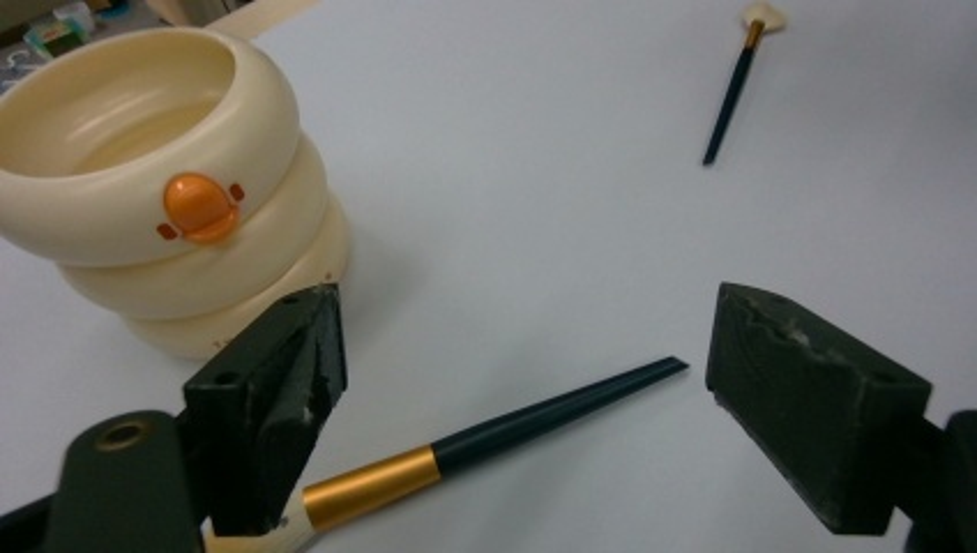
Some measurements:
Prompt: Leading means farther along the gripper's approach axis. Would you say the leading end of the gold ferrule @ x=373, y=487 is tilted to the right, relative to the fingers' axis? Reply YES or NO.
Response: YES

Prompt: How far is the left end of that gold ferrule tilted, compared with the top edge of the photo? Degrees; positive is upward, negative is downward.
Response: -22

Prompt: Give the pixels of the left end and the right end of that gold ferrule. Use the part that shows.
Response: x=306, y=514 and x=435, y=461

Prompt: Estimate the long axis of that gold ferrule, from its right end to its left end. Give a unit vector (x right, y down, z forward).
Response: [-0.93, 0.32, -0.19]

